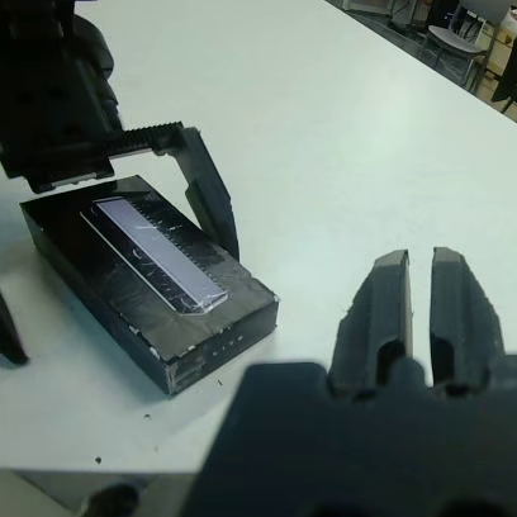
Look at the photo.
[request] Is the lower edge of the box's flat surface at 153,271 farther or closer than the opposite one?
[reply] Closer
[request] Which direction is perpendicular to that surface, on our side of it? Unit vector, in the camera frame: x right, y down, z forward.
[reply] x=0.09, y=-0.70, z=-0.71
